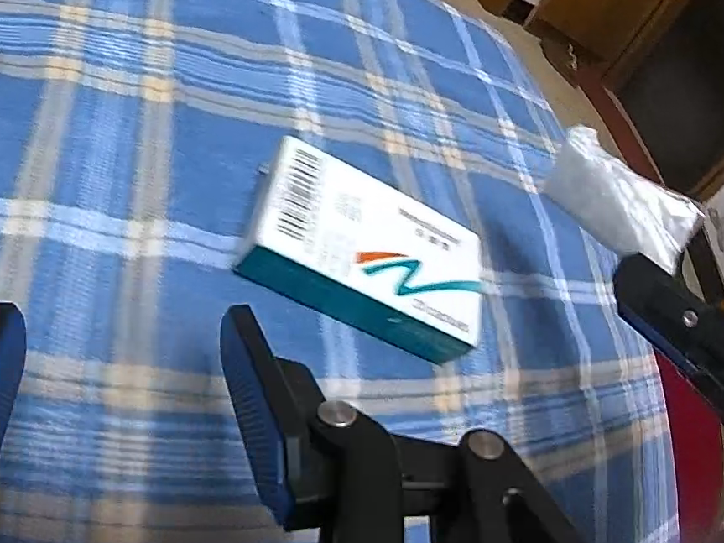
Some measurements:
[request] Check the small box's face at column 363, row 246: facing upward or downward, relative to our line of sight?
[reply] upward
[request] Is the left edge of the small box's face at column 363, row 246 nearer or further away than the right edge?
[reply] nearer
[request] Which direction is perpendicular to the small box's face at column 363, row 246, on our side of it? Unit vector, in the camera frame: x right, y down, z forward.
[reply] (0.53, -0.42, -0.73)
